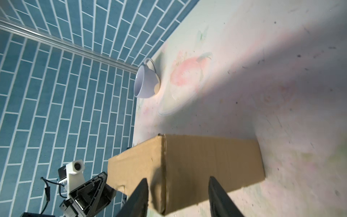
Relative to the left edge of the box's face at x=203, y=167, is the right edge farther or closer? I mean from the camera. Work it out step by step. Normal (right, down, forward): x=0.56, y=-0.29, z=-0.77
Result: Farther
